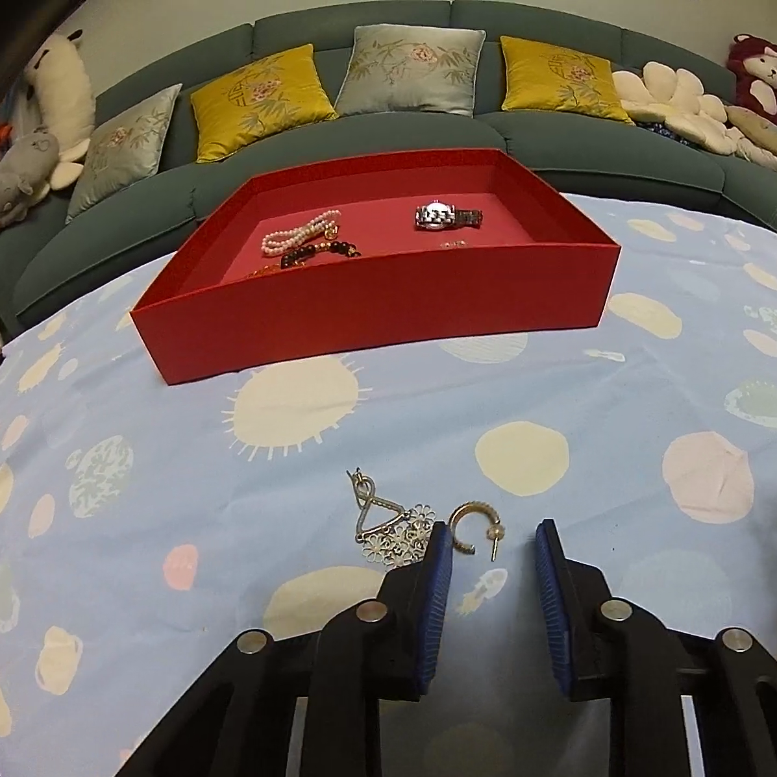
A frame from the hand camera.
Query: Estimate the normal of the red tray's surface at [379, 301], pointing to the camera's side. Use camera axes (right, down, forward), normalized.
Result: (0.06, 0.70, -0.71)
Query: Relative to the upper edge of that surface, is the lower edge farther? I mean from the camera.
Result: Yep
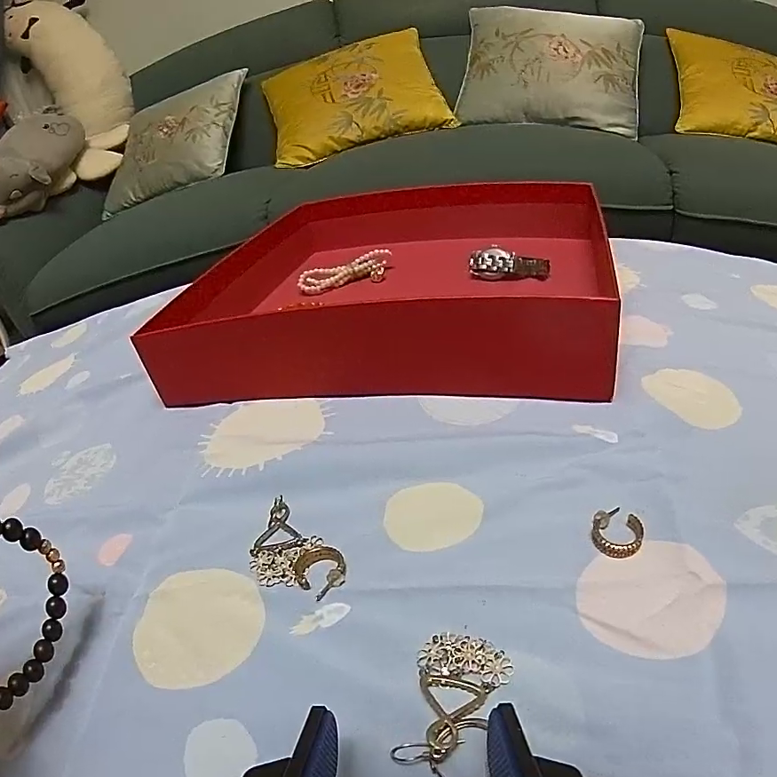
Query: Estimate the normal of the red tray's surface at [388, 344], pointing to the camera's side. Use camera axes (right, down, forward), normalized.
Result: (-0.26, 0.56, -0.79)
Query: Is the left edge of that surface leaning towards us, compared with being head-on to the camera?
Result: Nope
